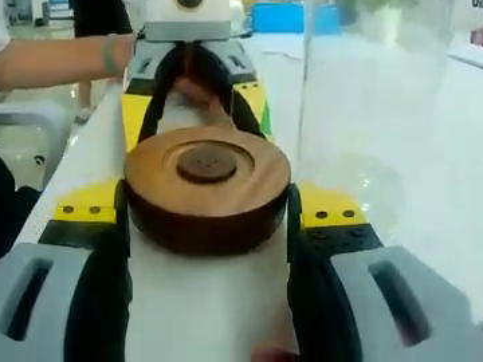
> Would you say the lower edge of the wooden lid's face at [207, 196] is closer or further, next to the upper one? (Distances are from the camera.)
Closer.
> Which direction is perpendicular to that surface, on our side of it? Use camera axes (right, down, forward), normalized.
(0.03, -0.76, -0.65)
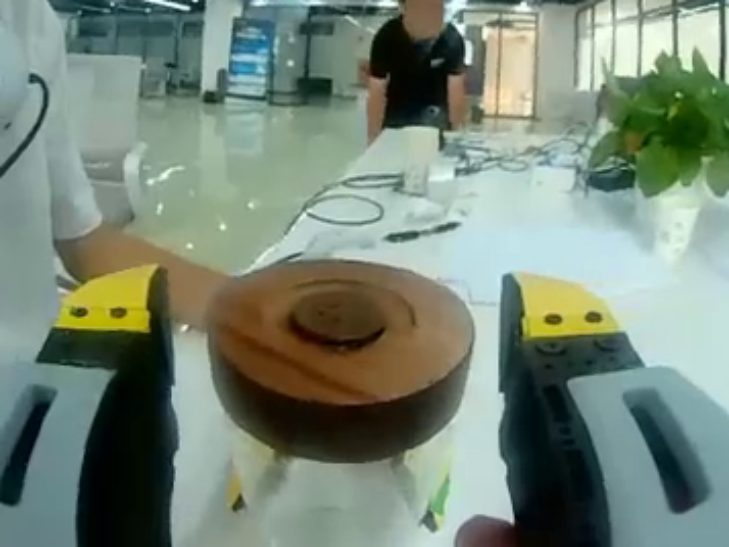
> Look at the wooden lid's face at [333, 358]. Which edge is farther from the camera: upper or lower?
The upper edge.
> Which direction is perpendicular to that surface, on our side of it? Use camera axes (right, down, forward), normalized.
(0.02, -0.83, -0.55)
